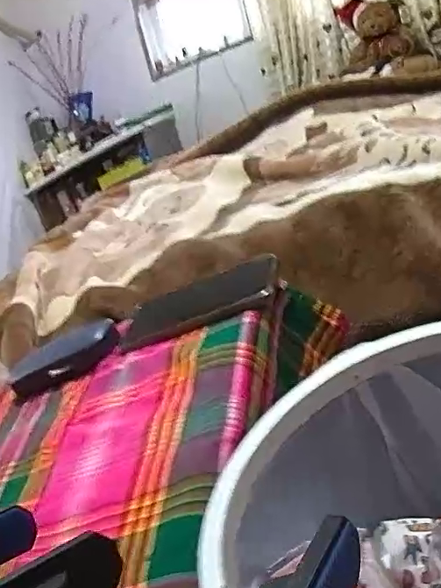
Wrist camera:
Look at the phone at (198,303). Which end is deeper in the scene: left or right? The left end.
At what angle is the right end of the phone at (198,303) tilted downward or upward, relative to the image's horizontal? 21 degrees upward.
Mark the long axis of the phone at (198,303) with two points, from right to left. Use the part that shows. (281,273) and (117,337)
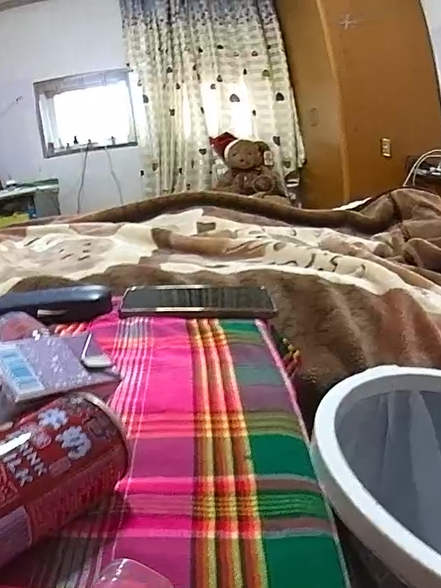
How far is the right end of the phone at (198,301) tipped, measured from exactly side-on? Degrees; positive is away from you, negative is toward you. -3
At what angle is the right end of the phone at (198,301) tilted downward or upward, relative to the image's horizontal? 1 degree downward.
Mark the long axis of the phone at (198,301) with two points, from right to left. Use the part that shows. (277,304) and (119,301)
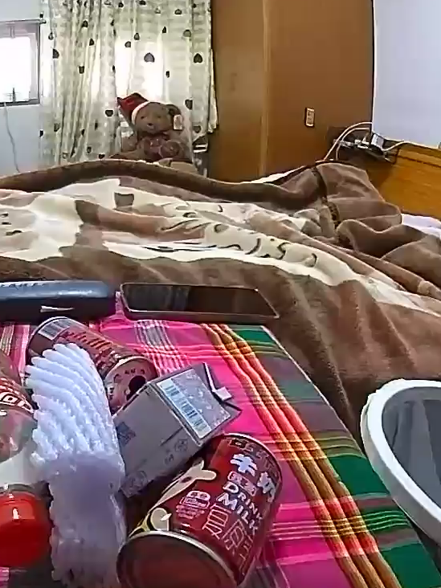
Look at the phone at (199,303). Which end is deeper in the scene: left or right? The right end.
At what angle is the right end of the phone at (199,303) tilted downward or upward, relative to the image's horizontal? 3 degrees downward.
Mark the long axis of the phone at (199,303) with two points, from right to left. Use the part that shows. (277,309) and (120,299)
